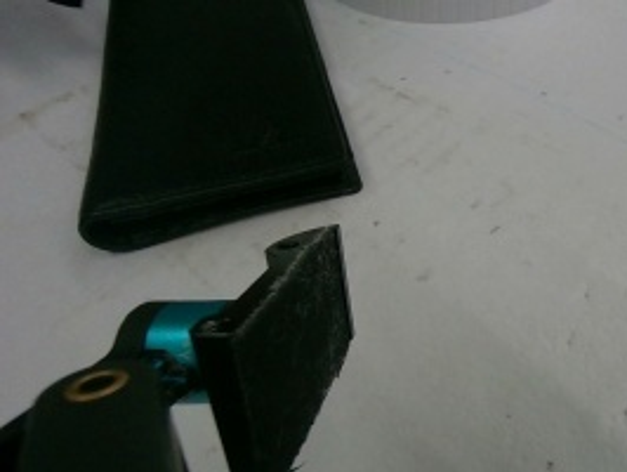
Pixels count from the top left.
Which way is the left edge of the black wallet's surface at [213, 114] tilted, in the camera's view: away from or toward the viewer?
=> away
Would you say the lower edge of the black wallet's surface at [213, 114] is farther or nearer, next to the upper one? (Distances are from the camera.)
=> nearer
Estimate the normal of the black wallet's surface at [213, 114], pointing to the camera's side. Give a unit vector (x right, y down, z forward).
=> x=-0.23, y=-0.65, z=-0.72
